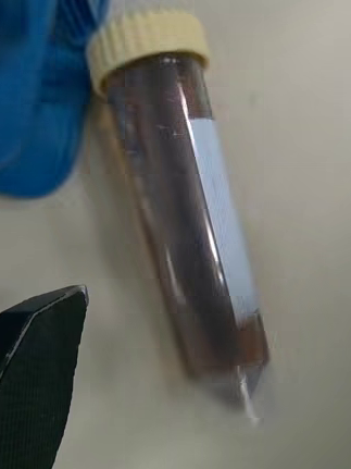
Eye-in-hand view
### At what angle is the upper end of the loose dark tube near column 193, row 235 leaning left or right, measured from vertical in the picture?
14° left.

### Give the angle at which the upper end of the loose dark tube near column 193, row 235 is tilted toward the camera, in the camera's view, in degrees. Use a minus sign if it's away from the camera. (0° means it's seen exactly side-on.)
1

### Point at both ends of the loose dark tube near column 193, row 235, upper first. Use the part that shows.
column 149, row 56 and column 236, row 405

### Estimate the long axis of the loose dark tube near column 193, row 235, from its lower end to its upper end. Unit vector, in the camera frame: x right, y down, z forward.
[-0.24, -0.97, 0.00]

